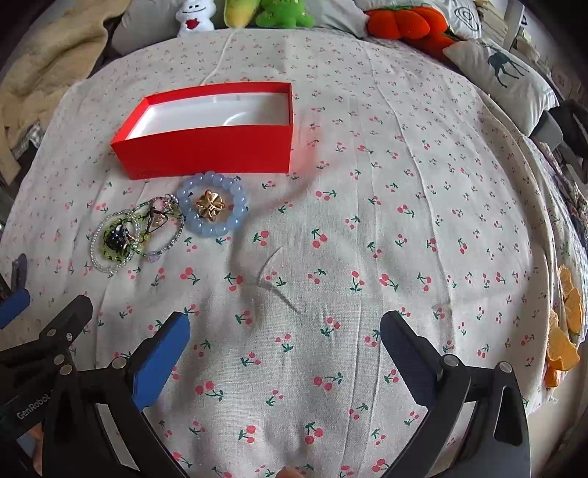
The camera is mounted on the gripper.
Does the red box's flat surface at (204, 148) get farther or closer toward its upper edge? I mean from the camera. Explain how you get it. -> Normal (right, down, forward): [0.01, 0.89, -0.46]
Result: Closer.
